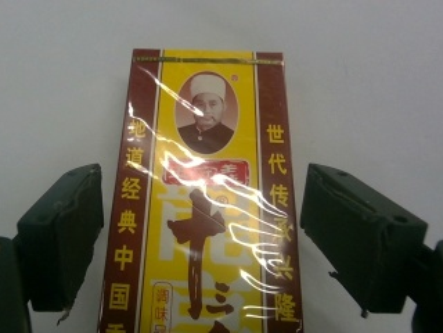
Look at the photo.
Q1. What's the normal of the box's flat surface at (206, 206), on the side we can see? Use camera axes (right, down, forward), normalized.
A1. x=0.11, y=-0.32, z=-0.94

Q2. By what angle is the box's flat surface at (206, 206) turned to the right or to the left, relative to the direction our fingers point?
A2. left by 3 degrees

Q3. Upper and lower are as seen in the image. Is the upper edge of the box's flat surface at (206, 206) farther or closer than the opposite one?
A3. farther

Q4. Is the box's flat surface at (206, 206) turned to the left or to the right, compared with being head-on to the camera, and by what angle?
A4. right by 4 degrees

